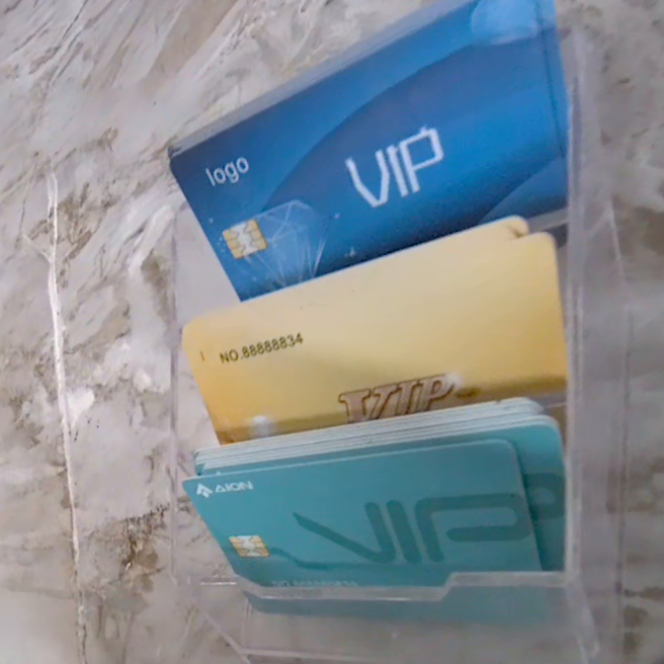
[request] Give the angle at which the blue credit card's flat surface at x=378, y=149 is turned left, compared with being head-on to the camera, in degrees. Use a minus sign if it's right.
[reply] 13
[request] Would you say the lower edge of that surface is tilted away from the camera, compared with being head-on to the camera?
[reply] yes
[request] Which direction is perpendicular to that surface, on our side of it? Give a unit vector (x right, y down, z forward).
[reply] (-0.24, 0.62, -0.75)
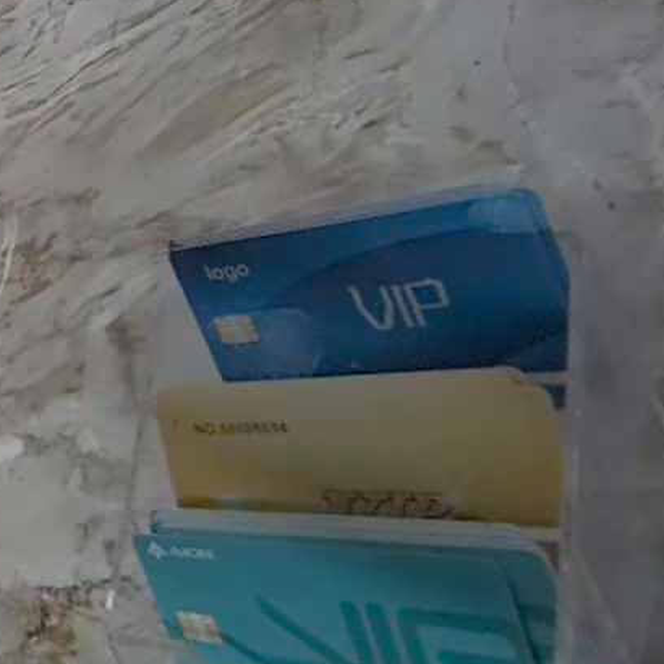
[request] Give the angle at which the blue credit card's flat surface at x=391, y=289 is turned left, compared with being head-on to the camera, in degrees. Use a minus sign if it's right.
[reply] 21
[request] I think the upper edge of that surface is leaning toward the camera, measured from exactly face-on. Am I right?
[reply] yes
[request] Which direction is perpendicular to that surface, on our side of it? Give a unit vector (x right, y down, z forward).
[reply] (-0.34, 0.52, -0.78)
